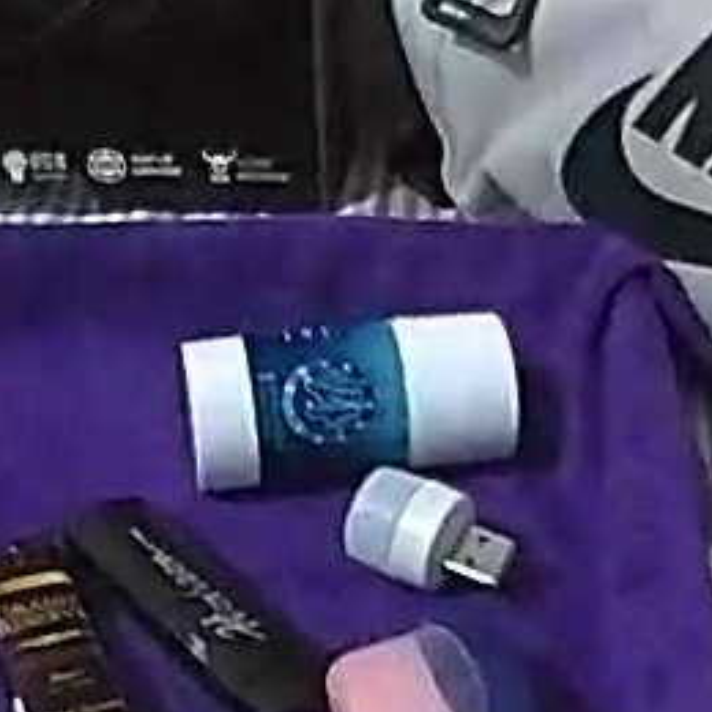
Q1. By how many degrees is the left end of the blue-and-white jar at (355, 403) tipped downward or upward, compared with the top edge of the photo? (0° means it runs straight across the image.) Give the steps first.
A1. Ends: left (185, 421); right (526, 389)
Result: 5° downward

